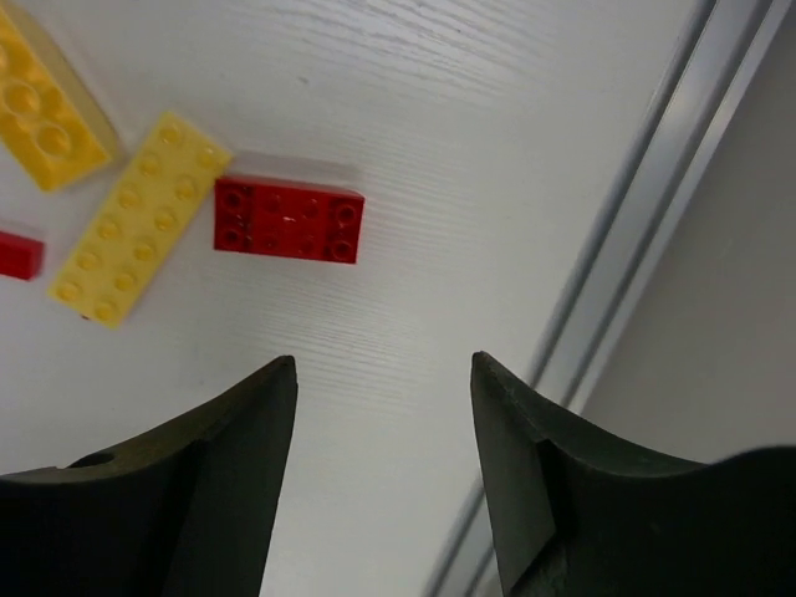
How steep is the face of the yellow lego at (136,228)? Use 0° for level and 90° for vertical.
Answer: 6°
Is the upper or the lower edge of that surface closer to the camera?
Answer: upper
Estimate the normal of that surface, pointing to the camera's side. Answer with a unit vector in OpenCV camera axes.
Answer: x=0.25, y=0.33, z=-0.91
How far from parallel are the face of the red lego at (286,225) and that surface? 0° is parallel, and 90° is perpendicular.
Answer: 4°
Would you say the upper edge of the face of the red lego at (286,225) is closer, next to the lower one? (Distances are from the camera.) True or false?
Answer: true
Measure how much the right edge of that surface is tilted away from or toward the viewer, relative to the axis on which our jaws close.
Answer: away by 11°
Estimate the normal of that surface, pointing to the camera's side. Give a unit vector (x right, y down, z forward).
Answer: x=0.18, y=0.35, z=-0.92
